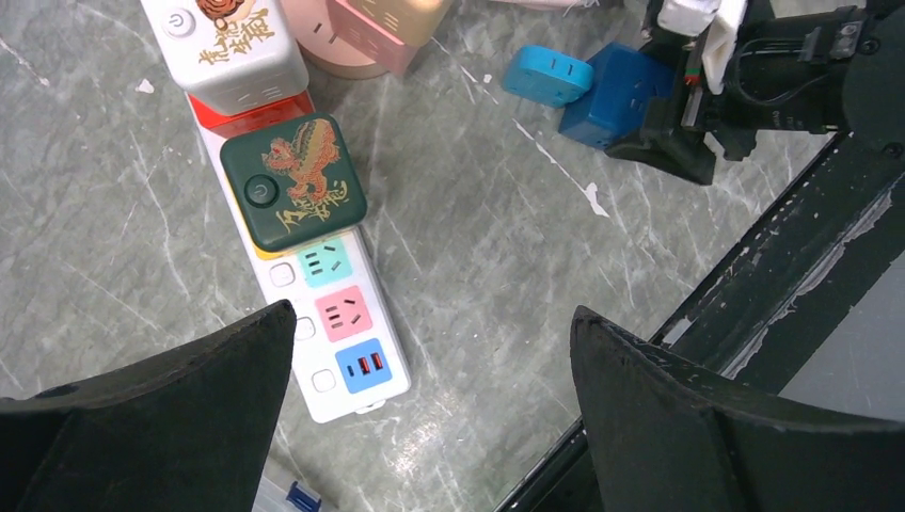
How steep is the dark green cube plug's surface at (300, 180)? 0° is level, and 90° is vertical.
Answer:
5°
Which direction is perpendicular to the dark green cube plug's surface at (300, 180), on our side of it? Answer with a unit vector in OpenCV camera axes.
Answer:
(0.20, 0.04, -0.98)
